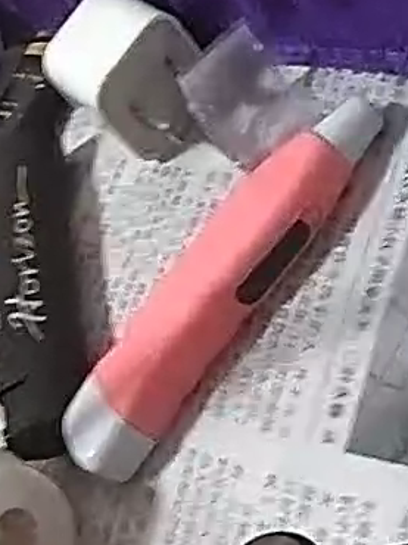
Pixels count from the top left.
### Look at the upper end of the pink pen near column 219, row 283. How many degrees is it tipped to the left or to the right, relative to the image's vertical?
To the right by 38°.

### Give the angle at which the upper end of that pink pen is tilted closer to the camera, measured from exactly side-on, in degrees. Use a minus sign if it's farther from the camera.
5

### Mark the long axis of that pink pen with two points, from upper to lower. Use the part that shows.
column 370, row 103 and column 85, row 472

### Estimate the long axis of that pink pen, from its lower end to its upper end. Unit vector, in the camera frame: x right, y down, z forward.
x=0.65, y=-0.75, z=-0.09

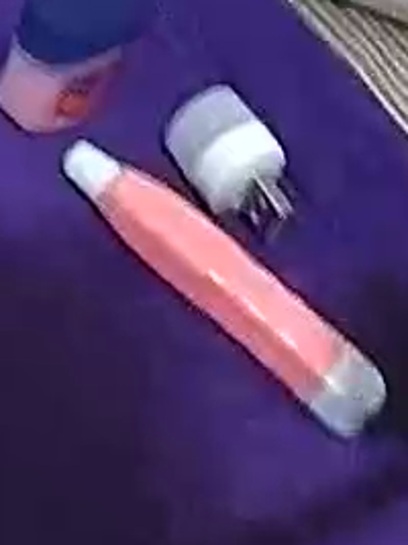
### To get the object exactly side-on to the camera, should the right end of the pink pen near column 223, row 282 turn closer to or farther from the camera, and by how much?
Turn it farther from the camera by 2°.

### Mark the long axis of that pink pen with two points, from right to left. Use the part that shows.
column 375, row 416 and column 65, row 154

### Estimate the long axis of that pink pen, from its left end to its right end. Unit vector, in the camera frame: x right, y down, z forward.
x=0.78, y=0.62, z=-0.04

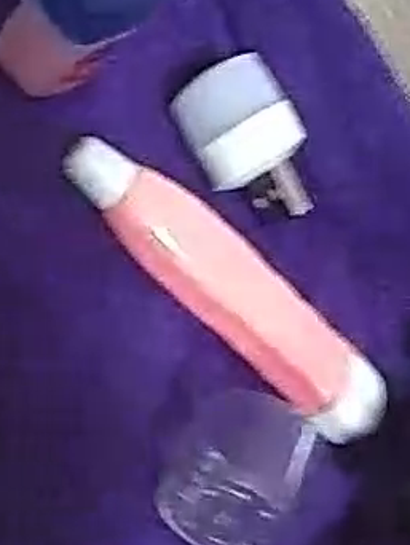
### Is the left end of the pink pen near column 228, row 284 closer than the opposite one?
Yes.

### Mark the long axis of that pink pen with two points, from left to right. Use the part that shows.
column 72, row 147 and column 374, row 428

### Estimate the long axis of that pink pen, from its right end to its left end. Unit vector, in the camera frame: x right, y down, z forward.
x=-0.72, y=-0.61, z=-0.33

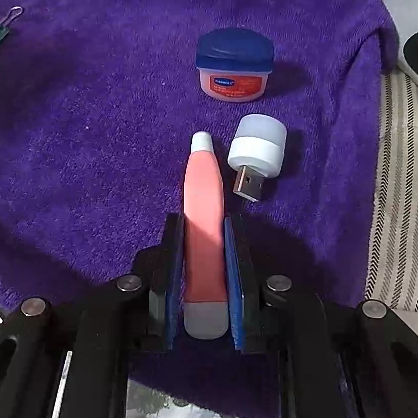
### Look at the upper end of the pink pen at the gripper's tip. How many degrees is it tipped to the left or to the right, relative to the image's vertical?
To the left by 2°.

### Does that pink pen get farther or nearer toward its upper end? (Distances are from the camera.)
Farther.

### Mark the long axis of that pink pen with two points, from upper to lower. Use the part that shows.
column 201, row 131 and column 207, row 339

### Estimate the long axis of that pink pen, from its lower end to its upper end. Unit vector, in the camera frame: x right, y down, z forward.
x=-0.03, y=-0.93, z=0.38

